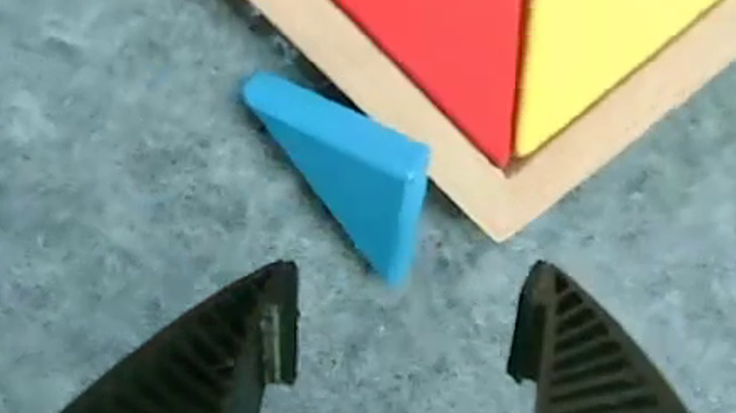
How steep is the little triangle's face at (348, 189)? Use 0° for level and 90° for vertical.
35 deg

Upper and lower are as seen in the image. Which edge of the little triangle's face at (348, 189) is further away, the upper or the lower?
lower

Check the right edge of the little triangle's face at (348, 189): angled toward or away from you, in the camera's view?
toward

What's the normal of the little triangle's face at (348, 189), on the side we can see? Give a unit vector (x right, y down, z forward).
x=-0.48, y=0.62, z=-0.62

